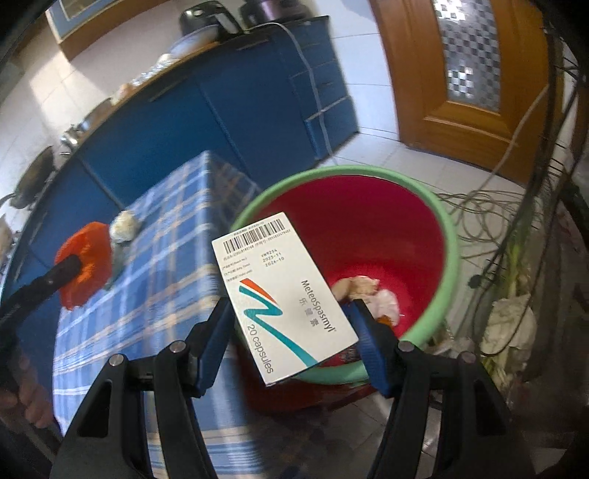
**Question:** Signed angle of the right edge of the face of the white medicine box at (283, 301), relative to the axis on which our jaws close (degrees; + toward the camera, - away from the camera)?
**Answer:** 4

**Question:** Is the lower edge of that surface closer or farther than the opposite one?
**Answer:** Closer

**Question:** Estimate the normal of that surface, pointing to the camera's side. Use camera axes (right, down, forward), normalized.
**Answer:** (-0.06, -0.55, -0.83)

